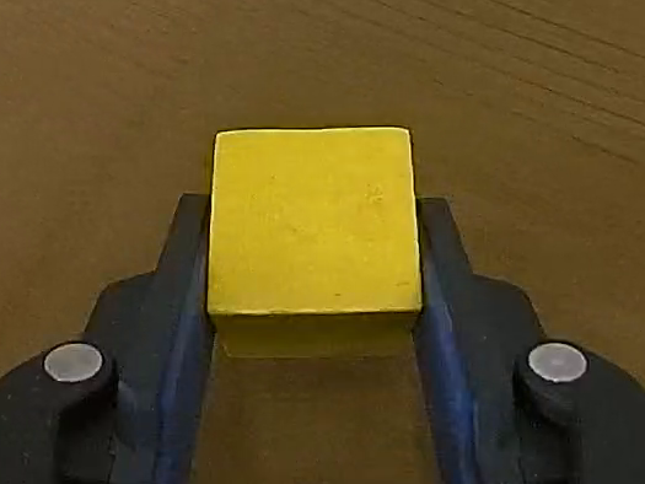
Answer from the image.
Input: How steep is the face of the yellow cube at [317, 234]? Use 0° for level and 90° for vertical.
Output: 3°.
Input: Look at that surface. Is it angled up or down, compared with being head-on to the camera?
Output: Up.
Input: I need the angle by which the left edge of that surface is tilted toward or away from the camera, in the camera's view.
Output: 4° away from the camera.
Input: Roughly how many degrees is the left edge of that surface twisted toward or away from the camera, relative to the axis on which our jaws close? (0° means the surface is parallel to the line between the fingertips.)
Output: 5° away from the camera.
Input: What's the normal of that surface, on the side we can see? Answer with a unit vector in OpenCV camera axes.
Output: [-0.06, -0.43, -0.90]
